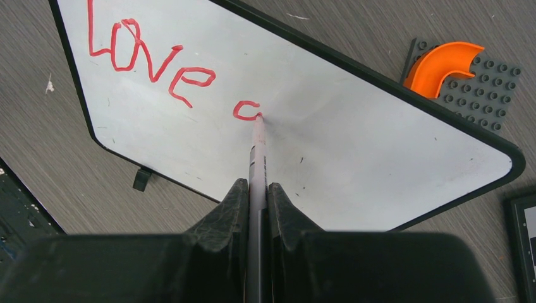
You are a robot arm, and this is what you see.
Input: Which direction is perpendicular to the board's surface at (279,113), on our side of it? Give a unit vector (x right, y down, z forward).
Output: (-0.28, 0.71, -0.65)
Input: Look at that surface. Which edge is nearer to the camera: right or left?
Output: right
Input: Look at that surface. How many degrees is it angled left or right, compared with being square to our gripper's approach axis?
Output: left by 17°
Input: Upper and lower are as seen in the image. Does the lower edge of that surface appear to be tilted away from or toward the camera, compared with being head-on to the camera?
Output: away
